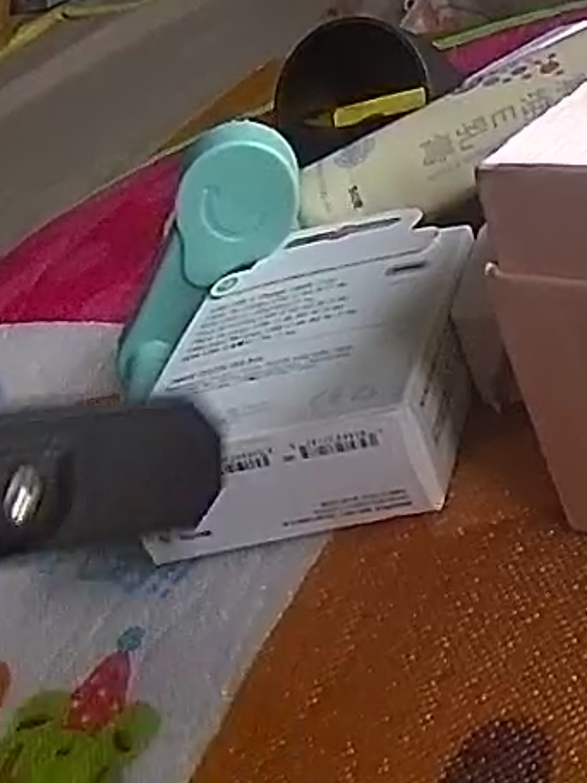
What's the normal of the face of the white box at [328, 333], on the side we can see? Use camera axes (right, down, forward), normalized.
x=-0.38, y=-0.79, z=-0.48
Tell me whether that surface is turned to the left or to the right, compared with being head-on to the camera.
left
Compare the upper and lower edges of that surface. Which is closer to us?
lower
